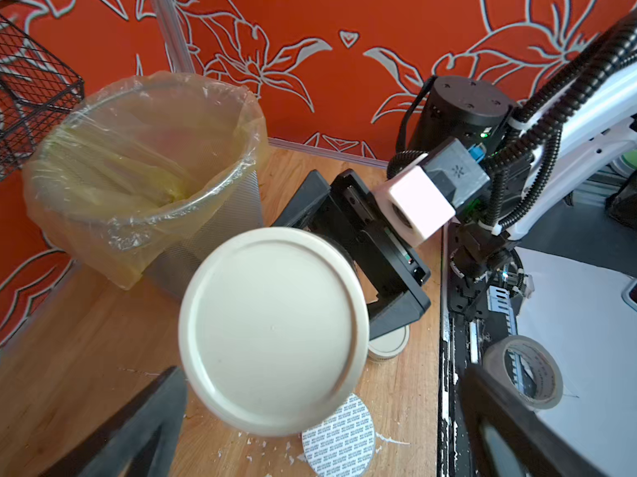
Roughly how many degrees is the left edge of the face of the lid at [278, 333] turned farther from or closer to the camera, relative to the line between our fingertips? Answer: 1° closer to the camera
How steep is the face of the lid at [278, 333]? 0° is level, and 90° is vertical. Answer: 37°
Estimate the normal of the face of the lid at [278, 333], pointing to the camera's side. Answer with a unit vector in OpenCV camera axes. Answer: (0.01, 0.06, -1.00)
